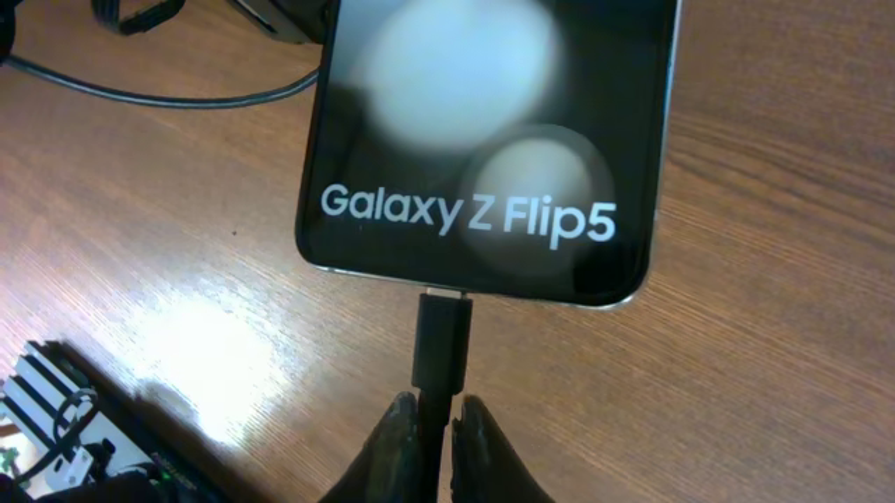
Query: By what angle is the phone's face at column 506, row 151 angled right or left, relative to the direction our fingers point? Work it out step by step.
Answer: Normal (right, down, forward): [-0.24, -0.13, -0.96]
Fingers: [0.00, -0.42, 0.91]
Result: 17° left
